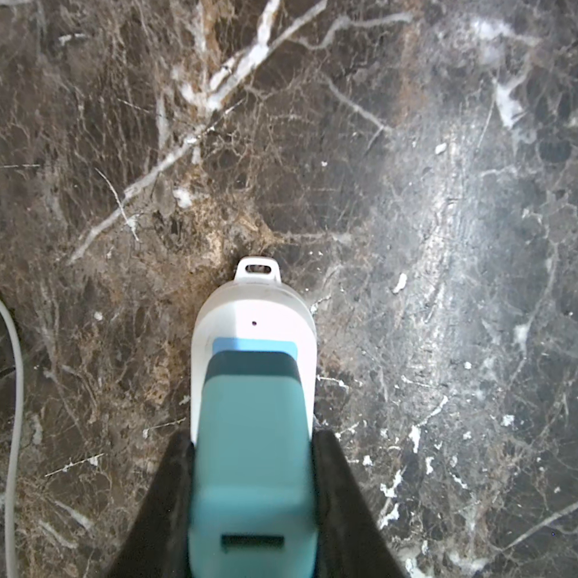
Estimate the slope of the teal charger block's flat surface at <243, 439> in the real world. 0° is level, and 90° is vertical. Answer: 73 deg
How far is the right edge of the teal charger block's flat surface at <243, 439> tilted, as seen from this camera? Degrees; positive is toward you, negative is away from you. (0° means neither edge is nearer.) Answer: -2
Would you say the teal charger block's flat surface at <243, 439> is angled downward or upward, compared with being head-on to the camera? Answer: upward
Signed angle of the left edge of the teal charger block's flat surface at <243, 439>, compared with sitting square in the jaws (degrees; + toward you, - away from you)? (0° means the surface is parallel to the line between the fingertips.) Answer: 2
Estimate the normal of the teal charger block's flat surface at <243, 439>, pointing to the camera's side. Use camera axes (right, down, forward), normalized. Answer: (0.09, -0.82, -0.57)
